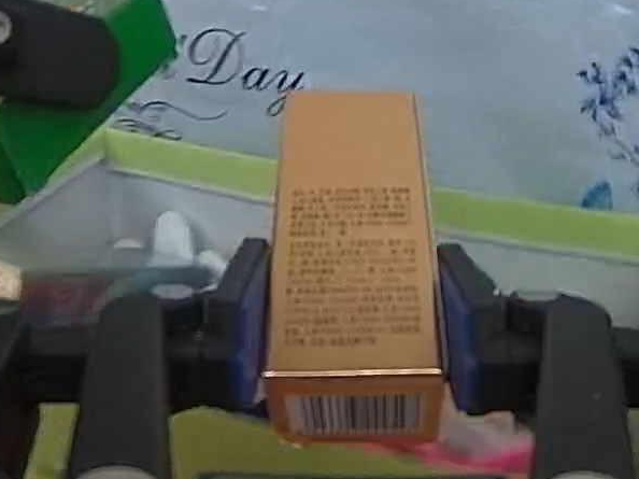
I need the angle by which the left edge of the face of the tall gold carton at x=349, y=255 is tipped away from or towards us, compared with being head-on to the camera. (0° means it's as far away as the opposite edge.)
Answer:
away by 5 deg
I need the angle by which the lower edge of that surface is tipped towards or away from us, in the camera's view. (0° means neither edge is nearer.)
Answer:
towards by 42 deg
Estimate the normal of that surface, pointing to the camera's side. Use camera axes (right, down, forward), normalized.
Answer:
x=-0.08, y=-0.69, z=-0.72
